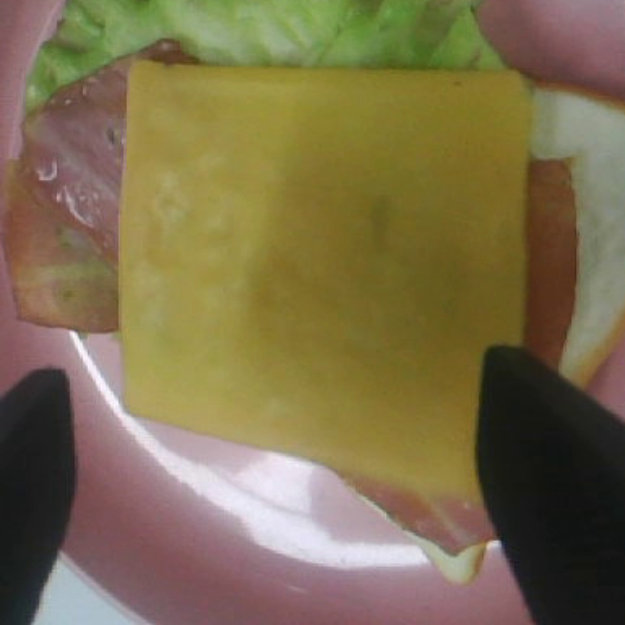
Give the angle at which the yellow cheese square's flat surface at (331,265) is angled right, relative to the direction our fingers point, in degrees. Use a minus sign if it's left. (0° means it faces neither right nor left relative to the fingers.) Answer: -24
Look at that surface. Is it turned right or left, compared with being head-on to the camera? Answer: left
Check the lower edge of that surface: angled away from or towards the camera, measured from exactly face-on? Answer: away
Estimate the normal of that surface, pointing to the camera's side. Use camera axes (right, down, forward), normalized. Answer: [-0.32, 0.20, -0.93]
